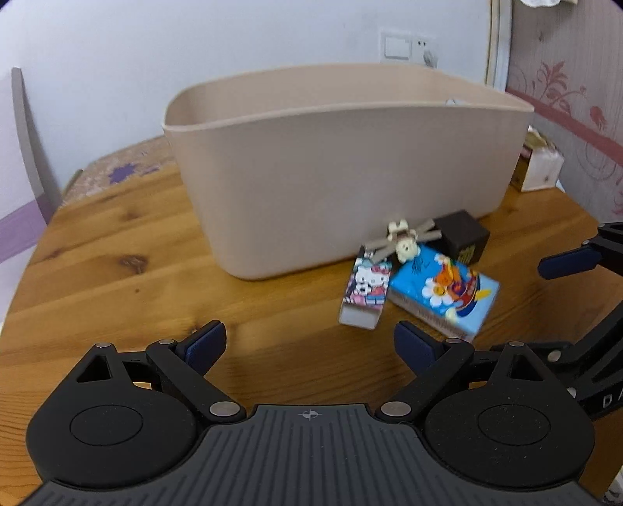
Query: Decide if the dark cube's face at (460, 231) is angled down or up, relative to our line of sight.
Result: up
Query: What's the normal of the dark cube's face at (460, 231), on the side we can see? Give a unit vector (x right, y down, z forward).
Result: (-0.02, -0.69, -0.73)
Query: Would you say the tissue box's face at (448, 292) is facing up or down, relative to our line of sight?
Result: up
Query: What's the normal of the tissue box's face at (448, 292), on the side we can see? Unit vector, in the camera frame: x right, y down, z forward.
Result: (-0.09, -0.69, -0.71)
